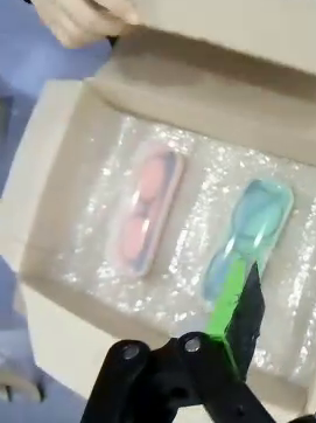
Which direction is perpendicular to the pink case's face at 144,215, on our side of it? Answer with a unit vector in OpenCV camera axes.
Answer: x=-0.44, y=-0.16, z=-0.89
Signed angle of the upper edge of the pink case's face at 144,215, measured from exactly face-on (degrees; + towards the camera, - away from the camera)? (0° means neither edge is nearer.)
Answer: -10
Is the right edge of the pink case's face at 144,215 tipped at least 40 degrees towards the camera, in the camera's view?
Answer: No
